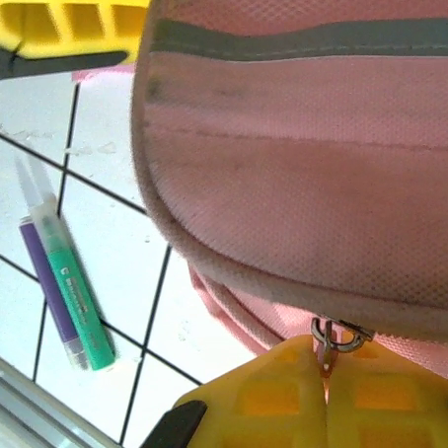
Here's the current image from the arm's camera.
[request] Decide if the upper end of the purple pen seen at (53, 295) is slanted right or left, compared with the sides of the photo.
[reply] Left.
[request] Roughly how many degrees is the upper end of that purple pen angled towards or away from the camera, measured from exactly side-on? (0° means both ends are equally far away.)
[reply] 7° towards.
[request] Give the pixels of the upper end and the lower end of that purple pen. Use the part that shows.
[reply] (23, 218) and (82, 370)
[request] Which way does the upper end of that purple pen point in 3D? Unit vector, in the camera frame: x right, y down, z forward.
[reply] (-0.30, -0.95, -0.08)
